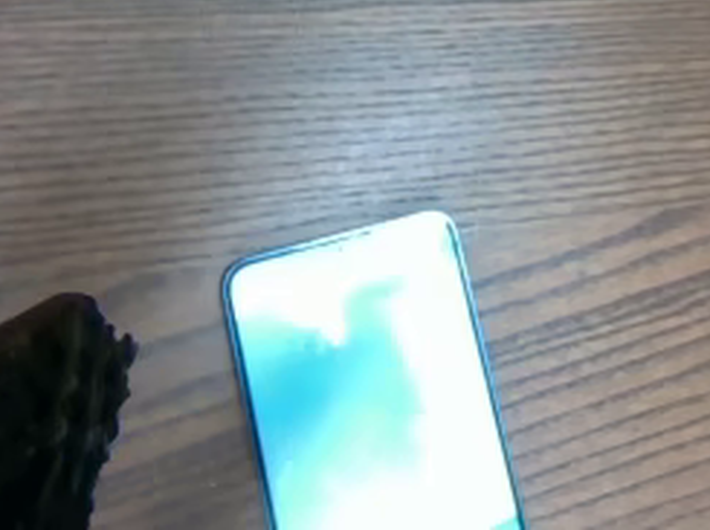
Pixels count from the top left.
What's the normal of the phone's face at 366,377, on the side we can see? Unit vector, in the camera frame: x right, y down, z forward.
x=0.08, y=0.03, z=-1.00

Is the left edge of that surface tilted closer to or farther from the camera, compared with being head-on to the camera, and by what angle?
6° closer to the camera

